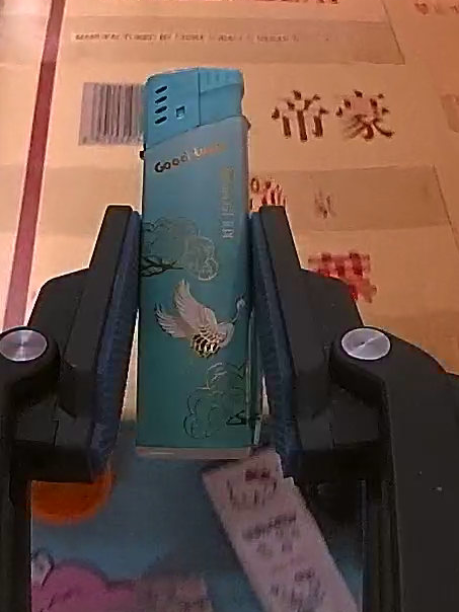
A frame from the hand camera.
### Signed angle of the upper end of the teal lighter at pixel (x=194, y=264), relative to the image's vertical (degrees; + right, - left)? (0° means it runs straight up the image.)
1

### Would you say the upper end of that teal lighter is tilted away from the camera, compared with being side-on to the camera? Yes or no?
yes

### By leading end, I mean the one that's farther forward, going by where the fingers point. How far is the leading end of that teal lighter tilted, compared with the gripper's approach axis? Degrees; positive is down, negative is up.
-43

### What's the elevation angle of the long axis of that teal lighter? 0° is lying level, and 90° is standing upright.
7 deg

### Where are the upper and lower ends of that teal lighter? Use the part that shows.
(x=196, y=68) and (x=192, y=457)

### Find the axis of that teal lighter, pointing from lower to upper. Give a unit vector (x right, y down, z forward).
[-0.01, -0.99, 0.16]

